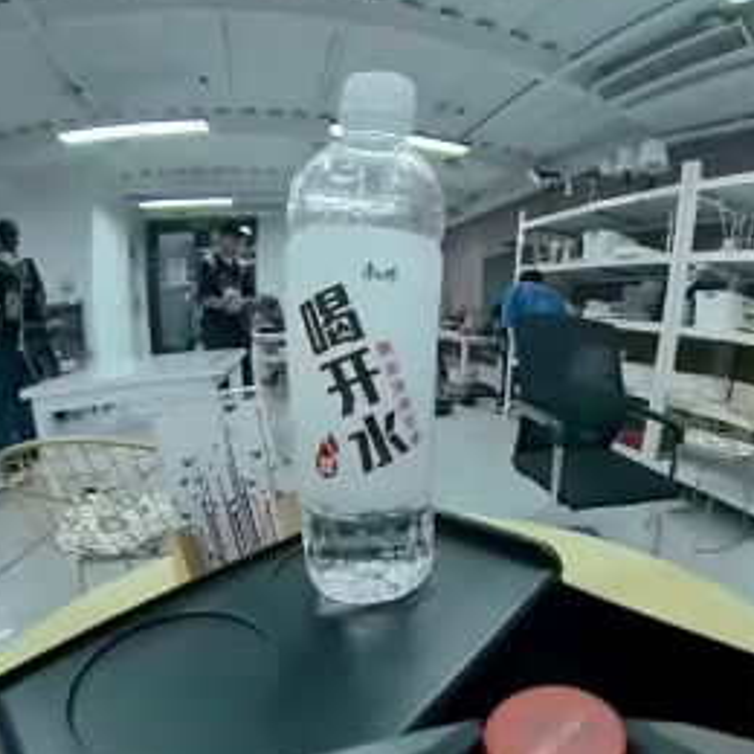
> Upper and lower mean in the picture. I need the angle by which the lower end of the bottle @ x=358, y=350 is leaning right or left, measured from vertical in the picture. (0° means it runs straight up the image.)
Left by 1 degree.
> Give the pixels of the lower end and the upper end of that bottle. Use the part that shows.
x=370, y=603 and x=379, y=72
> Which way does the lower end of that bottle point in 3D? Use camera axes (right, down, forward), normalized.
[-0.01, 1.00, 0.04]
